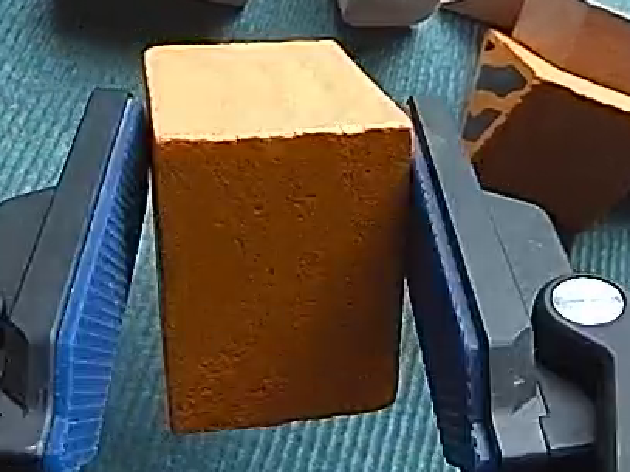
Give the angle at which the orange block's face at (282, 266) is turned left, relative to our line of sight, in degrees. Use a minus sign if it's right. -9
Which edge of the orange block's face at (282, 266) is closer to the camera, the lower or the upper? upper
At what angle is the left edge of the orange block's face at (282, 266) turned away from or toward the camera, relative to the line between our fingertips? 6° toward
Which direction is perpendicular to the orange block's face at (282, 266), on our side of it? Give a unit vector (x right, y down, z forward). x=0.17, y=0.42, z=-0.89
